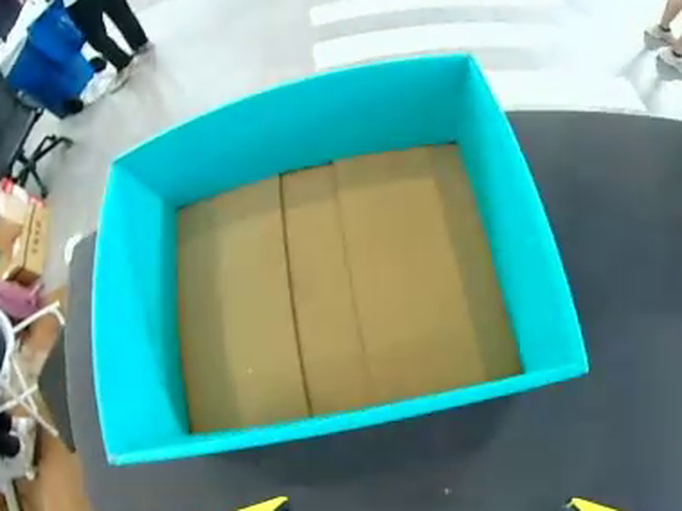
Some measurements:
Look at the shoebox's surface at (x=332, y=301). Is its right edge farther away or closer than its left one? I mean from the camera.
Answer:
closer
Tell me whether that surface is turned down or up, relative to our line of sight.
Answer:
up
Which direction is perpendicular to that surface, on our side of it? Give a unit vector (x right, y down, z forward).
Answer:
x=-0.19, y=-0.36, z=-0.92
